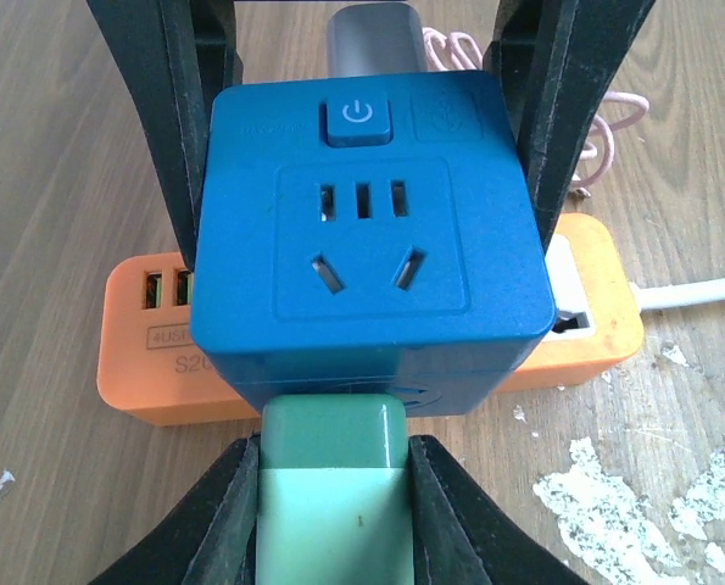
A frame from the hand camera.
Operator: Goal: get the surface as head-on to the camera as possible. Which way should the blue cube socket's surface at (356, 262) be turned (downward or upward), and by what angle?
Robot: turn it down by 29°
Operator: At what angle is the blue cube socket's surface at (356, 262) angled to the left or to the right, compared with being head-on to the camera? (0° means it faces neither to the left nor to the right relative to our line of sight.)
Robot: left by 1°
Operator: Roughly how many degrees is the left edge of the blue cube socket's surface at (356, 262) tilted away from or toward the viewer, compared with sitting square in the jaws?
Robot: away by 3°
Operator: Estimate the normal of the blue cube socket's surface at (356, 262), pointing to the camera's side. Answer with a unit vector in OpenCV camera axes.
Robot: [0.00, -0.43, -0.90]
